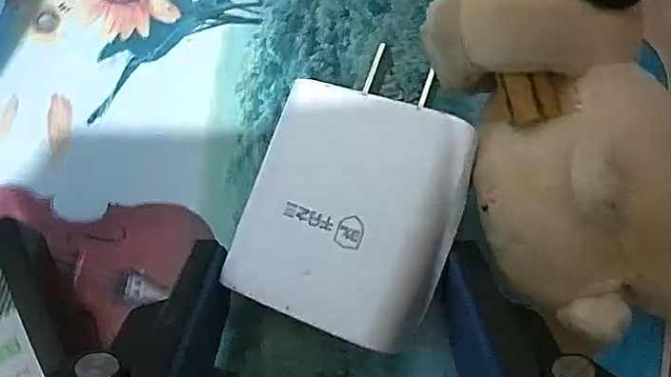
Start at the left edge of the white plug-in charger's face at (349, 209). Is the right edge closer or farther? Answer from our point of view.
closer
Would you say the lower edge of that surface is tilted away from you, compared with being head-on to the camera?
no
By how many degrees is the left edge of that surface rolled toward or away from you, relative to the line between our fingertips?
13 deg away from me
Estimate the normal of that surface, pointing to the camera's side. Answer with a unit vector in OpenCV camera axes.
(-0.20, -0.22, -0.95)
